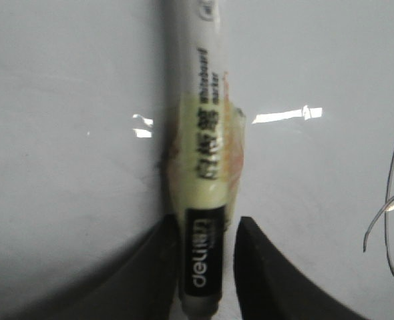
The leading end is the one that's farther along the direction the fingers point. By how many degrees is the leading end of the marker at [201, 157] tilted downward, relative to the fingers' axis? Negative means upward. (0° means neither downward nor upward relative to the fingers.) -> -73
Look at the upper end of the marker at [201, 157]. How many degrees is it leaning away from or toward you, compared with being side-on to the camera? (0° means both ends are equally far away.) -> toward me by 7 degrees
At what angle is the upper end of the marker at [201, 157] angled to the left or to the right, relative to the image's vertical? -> 0 degrees
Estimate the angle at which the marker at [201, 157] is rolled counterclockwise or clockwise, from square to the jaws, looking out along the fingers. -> counterclockwise by 2 degrees
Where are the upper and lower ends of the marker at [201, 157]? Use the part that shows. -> [201, 0] and [201, 319]
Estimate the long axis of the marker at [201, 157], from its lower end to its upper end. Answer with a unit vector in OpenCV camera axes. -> [0.00, -0.99, -0.10]
